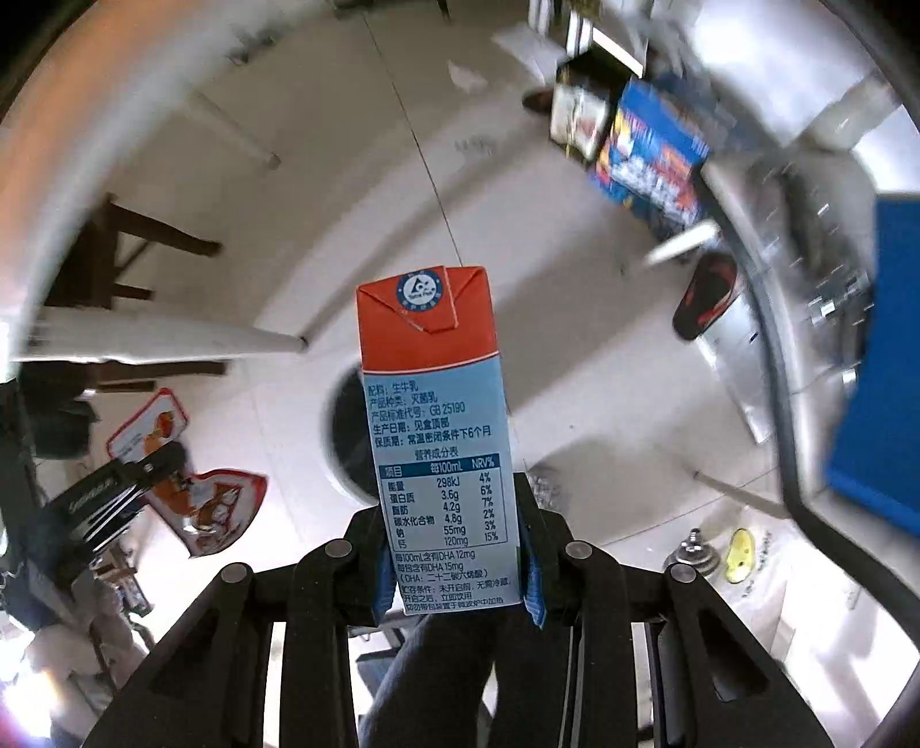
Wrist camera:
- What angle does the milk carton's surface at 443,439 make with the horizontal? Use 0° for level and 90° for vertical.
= 7°
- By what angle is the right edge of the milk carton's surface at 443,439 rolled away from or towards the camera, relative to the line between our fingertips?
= towards by 2°
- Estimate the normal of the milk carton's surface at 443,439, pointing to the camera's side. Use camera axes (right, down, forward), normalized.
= [-0.02, -0.02, -1.00]
